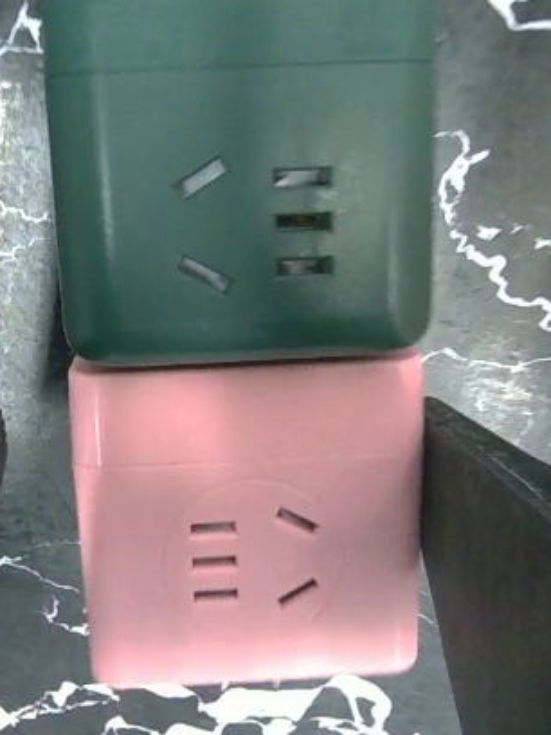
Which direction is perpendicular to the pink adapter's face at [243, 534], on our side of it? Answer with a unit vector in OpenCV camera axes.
x=0.11, y=0.22, z=-0.97
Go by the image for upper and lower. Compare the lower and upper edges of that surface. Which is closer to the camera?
Upper.
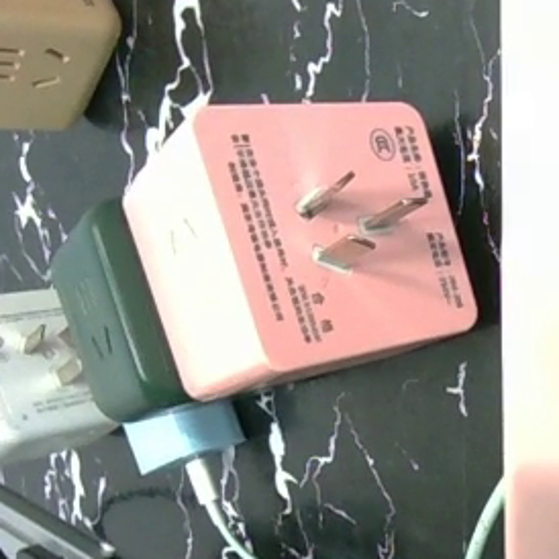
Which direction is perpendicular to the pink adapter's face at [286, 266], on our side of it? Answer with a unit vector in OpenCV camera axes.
x=0.36, y=-0.23, z=-0.91
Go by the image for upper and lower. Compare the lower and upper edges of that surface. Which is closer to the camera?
Lower.
